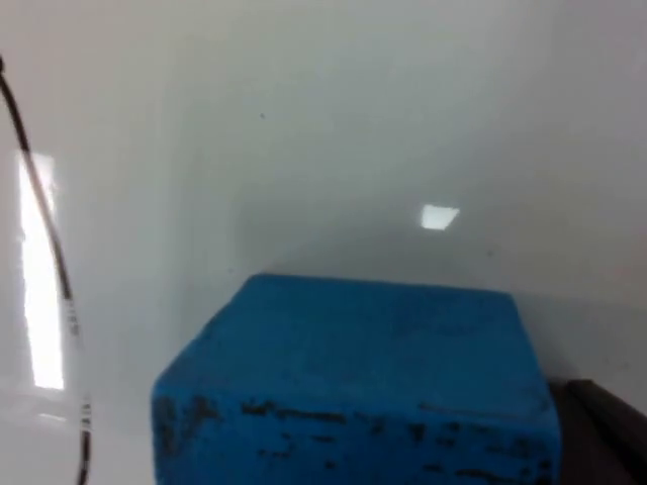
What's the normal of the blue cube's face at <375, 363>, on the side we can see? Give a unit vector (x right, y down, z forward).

(0.02, -0.96, -0.27)

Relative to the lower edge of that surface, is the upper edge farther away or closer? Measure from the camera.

farther away

